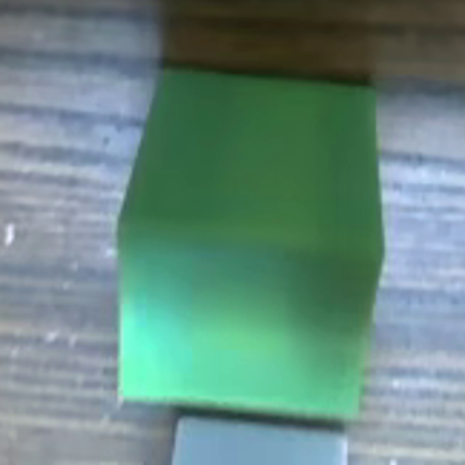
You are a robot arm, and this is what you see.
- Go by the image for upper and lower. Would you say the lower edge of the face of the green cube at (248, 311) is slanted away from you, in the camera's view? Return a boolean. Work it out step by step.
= Normal (right, down, forward): [-0.09, 0.65, -0.75]
Result: True
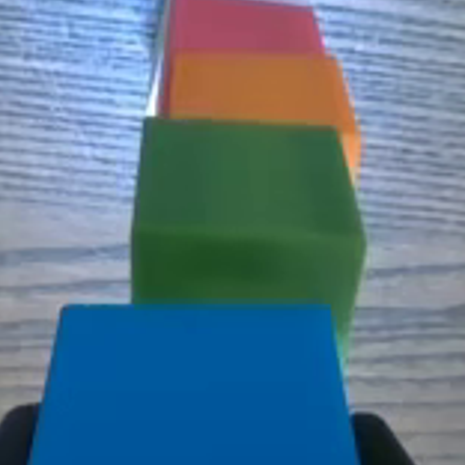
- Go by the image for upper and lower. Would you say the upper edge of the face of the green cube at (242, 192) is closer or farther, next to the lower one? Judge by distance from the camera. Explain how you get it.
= Normal (right, down, forward): [0.06, -0.81, -0.59]
Result: Farther
